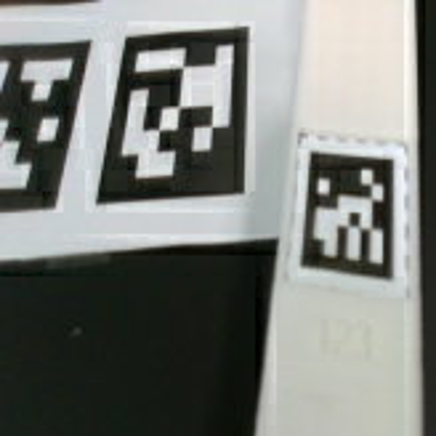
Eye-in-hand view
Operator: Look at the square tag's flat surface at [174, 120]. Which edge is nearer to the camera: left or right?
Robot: The right edge
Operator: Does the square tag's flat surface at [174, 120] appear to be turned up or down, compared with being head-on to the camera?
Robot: Up
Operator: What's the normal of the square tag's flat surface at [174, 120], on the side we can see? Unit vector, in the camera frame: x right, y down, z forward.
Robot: [-0.19, -0.64, -0.75]
